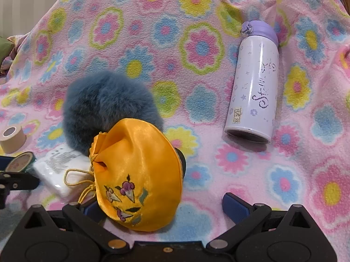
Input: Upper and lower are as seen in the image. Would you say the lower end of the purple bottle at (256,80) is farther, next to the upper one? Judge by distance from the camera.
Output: Nope.
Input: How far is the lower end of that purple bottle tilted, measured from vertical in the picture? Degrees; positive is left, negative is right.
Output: 6
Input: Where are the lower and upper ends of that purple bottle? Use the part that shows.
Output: (246,140) and (259,20)
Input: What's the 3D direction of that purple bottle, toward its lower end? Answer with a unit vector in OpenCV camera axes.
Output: [-0.28, 0.95, -0.15]
